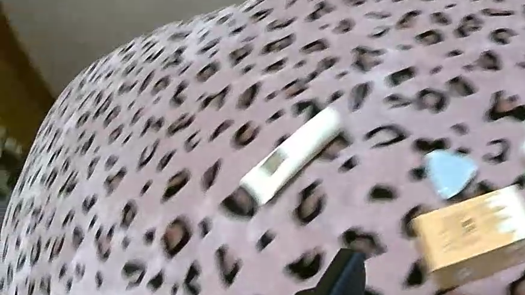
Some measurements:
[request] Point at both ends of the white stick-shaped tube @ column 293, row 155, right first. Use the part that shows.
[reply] column 339, row 114 and column 249, row 198
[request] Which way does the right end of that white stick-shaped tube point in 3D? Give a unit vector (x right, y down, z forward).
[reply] [0.76, -0.65, 0.09]
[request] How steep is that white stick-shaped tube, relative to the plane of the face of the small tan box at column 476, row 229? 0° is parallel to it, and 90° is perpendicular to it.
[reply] 2°.
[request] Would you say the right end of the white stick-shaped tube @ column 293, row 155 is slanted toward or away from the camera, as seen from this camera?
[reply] Away from the camera.
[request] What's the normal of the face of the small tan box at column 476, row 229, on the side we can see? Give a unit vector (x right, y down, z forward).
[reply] [-0.40, -0.61, -0.69]
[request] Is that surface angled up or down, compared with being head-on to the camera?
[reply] Up.
